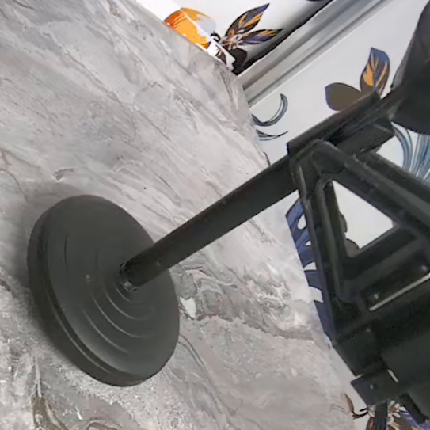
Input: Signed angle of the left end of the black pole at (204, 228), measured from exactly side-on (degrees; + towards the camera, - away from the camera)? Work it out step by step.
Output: Ends: left (125, 280); right (291, 171)
Axis, right to left (right, down, forward): (-0.76, 0.45, 0.47)
Result: -31
